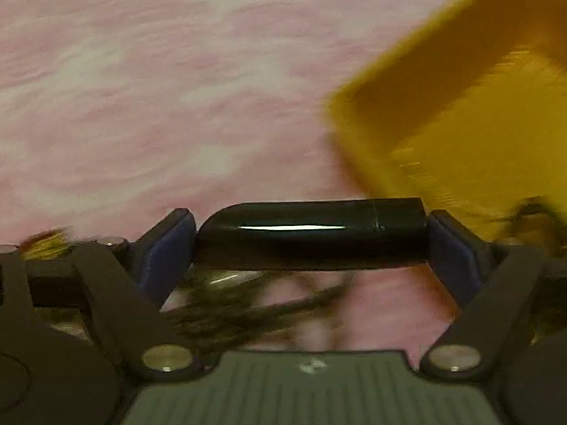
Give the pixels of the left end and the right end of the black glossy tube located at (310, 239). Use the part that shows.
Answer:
(191, 241) and (429, 231)
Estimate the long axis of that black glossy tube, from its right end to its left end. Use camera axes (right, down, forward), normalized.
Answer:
(-1.00, 0.04, 0.09)
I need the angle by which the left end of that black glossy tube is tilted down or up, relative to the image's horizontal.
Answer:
2° down
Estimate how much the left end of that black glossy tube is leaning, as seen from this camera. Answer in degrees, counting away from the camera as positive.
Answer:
2
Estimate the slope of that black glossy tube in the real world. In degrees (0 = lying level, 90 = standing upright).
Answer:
13°
